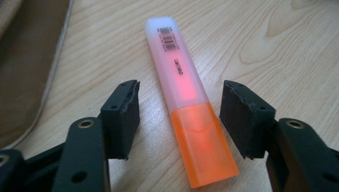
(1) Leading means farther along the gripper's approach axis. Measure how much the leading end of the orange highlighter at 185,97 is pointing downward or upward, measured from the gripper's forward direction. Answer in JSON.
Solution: {"direction": "up", "degrees": 44}
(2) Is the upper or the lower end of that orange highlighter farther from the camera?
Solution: Upper
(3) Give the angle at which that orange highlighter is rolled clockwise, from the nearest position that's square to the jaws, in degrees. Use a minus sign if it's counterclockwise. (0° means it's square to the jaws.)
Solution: -23
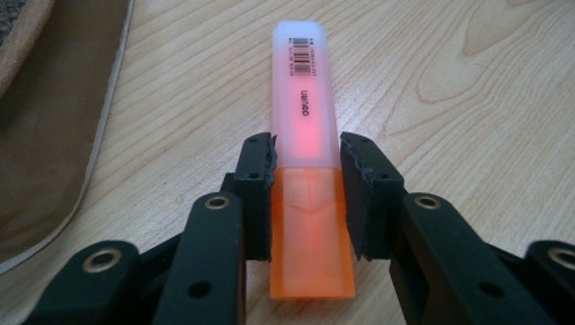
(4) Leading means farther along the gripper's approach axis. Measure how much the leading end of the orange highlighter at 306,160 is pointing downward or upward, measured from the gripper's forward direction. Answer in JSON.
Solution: {"direction": "up", "degrees": 46}
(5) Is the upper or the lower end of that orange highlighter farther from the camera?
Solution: Upper
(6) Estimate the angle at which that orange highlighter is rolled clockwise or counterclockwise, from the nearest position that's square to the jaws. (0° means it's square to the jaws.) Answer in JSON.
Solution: {"direction": "none", "degrees": 0}
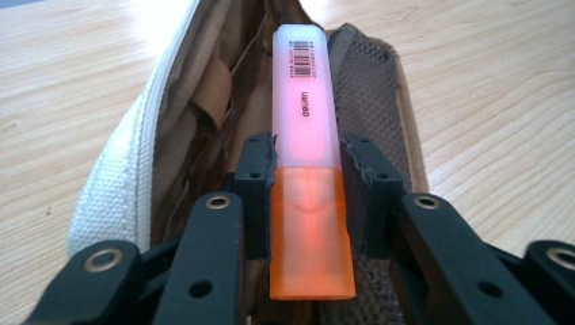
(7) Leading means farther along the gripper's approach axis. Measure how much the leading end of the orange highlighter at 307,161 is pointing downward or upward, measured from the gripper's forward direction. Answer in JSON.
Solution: {"direction": "up", "degrees": 51}
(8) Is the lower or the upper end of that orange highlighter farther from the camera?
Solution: Upper
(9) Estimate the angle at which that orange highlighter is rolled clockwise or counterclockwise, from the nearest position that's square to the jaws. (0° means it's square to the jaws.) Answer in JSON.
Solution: {"direction": "CCW", "degrees": 3}
